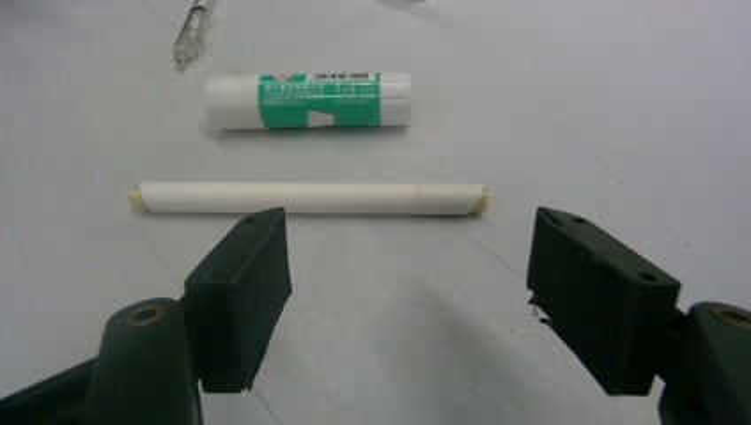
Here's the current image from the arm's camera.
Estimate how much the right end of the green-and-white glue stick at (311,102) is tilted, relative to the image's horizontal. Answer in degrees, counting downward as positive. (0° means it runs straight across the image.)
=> -3
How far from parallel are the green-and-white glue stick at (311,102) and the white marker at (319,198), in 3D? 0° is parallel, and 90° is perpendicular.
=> 3 deg
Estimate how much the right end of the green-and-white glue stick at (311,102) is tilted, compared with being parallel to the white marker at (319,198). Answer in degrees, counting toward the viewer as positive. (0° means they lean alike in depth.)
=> -1
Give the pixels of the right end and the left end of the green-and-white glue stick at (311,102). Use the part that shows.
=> (410,97) and (205,107)
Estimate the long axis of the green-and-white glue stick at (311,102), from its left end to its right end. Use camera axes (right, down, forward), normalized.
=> [1.00, -0.04, -0.03]
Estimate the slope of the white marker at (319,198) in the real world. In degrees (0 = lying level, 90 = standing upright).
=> 1 deg
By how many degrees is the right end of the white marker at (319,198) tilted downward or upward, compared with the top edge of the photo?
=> Down by 1 deg
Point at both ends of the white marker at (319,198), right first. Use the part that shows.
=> (487,200) and (130,197)
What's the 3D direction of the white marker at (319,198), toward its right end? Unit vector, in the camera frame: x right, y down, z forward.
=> [1.00, 0.01, -0.04]
